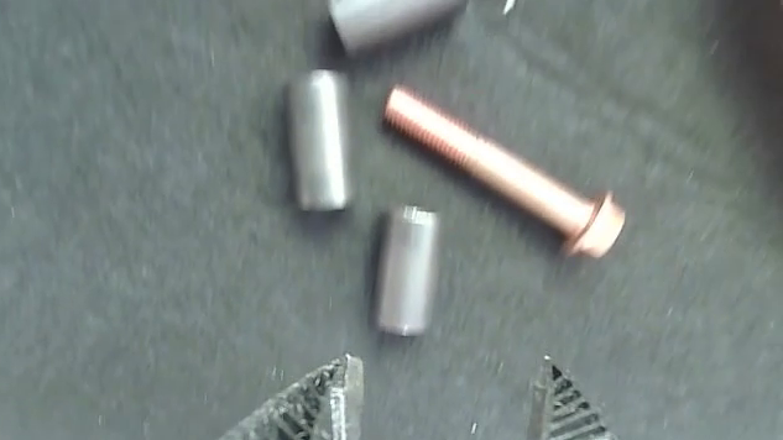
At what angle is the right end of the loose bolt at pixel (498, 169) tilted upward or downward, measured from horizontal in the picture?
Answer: 32 deg downward
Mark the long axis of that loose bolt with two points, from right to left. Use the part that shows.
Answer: (613, 242) and (386, 98)
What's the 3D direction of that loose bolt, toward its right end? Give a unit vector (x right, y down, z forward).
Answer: [0.85, 0.53, 0.01]
